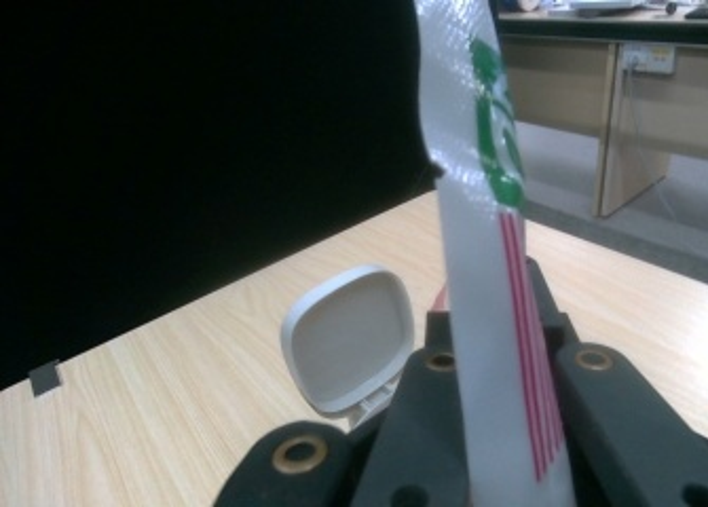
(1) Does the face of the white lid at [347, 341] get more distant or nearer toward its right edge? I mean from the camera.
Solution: more distant
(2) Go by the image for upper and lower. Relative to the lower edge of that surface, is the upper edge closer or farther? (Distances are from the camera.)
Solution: closer
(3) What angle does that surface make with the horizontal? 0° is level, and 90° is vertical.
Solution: 88°
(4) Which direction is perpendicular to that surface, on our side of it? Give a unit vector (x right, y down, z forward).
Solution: x=0.60, y=0.29, z=-0.75
